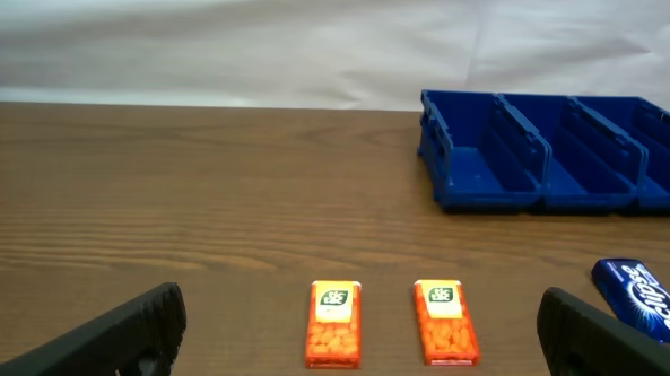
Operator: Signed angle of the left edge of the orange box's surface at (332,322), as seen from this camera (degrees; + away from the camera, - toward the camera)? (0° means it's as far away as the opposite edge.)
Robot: 2
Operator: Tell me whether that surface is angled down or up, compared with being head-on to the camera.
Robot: Up.
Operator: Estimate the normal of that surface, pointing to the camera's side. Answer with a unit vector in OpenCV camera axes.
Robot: x=-0.01, y=-0.80, z=-0.61
